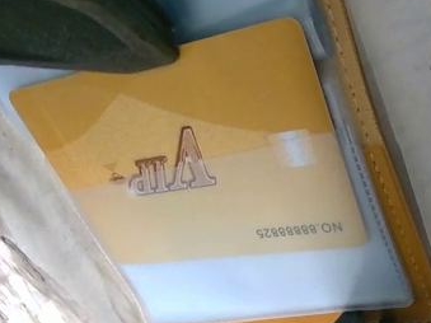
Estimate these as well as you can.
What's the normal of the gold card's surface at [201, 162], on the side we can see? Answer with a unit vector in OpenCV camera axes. [-0.47, 0.44, -0.77]
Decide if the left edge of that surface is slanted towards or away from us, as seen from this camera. away
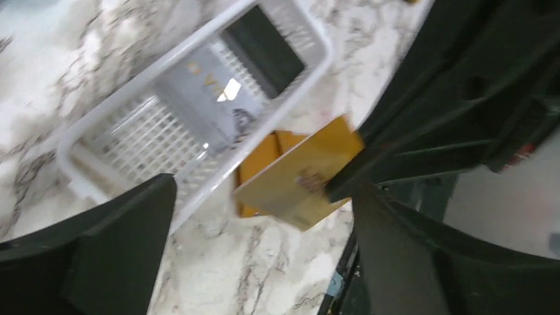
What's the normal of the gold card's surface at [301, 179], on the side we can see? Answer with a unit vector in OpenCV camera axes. [0.45, 0.72, -0.53]
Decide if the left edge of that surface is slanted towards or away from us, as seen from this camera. towards
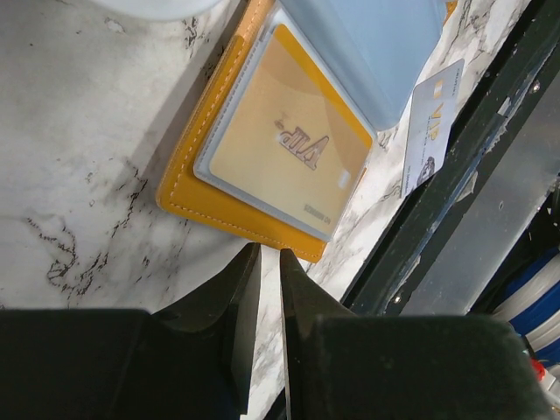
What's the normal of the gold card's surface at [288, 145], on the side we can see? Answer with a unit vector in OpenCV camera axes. [0.69, 0.32, -0.65]
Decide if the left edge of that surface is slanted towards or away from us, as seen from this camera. towards
